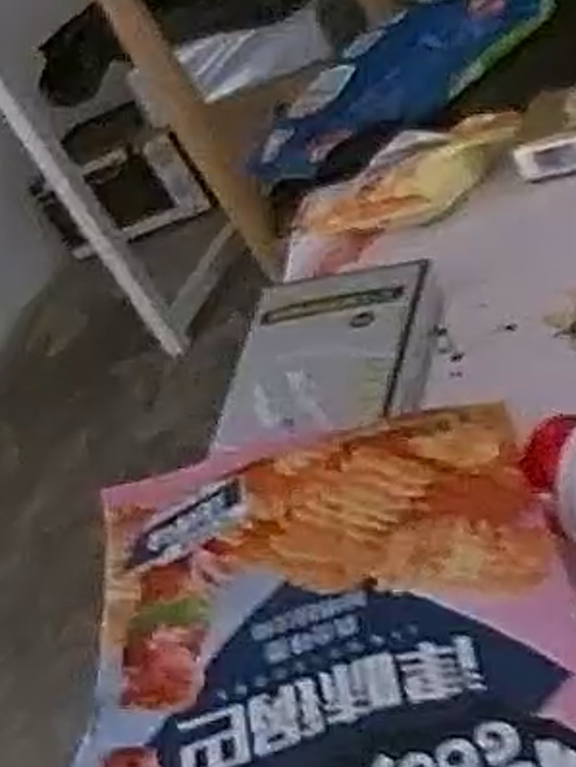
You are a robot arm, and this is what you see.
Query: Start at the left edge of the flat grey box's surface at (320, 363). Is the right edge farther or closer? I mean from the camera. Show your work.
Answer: Normal (right, down, forward): (-0.38, -0.76, -0.53)
Result: Closer
